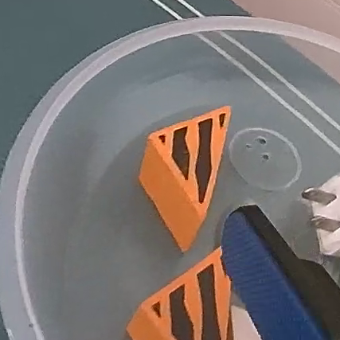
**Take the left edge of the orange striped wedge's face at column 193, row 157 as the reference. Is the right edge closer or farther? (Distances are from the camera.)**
Farther

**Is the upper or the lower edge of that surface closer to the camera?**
Lower

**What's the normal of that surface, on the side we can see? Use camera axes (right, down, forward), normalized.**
(0.19, -0.57, -0.80)

